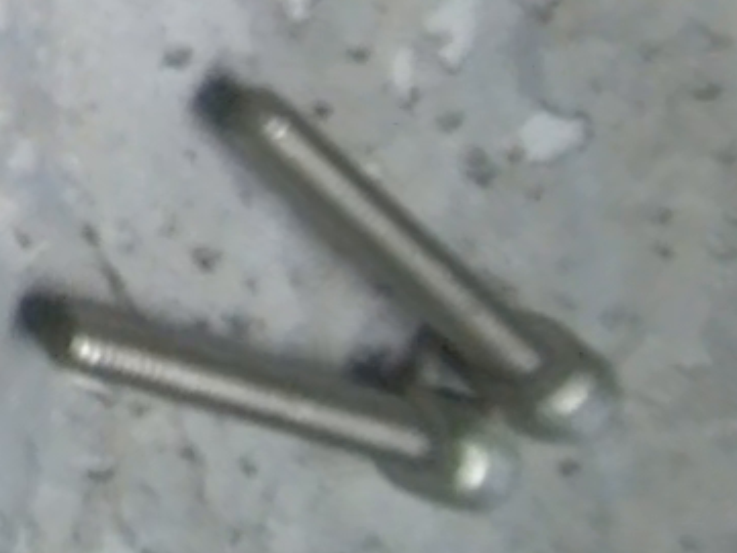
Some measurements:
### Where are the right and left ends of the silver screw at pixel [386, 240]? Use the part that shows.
[595, 430] and [211, 79]

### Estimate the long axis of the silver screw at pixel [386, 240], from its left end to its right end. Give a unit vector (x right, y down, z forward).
x=0.51, y=0.53, z=0.68

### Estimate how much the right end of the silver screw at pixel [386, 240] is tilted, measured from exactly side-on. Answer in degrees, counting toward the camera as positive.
-43

